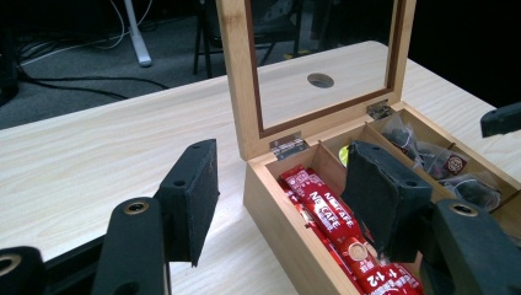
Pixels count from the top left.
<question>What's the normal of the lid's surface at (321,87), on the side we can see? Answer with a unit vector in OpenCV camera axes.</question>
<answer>x=0.51, y=0.30, z=-0.80</answer>
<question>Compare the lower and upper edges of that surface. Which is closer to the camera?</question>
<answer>Upper.</answer>
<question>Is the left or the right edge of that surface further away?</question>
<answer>Right.</answer>
